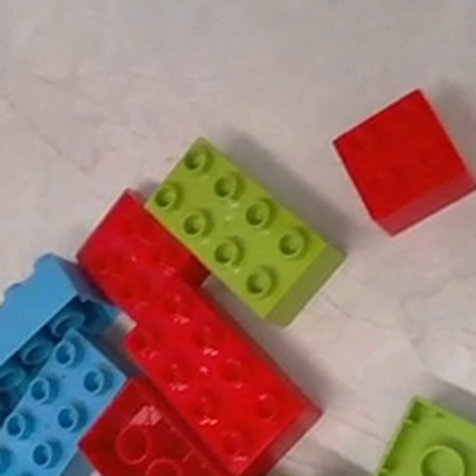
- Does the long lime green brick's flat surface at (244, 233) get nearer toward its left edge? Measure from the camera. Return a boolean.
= false
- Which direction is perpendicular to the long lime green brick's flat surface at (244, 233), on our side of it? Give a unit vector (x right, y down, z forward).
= (-0.42, -0.26, -0.87)
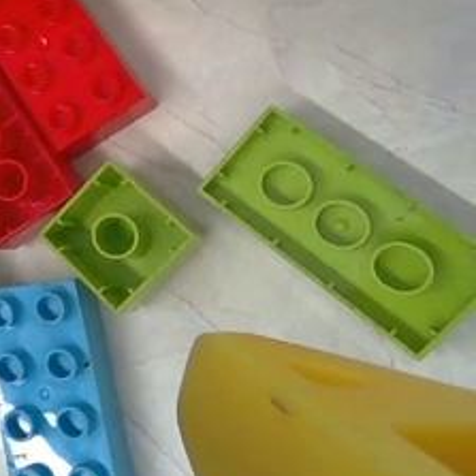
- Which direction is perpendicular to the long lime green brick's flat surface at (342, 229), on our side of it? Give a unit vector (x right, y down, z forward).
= (-0.15, -0.02, -0.99)
